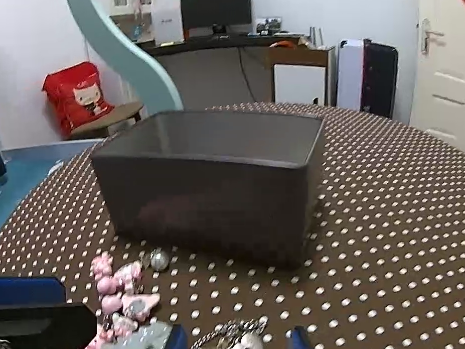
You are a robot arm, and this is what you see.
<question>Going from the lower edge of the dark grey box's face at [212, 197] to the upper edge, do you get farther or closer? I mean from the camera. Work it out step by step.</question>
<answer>Normal (right, down, forward): [-0.35, 0.45, -0.82]
Result: closer</answer>
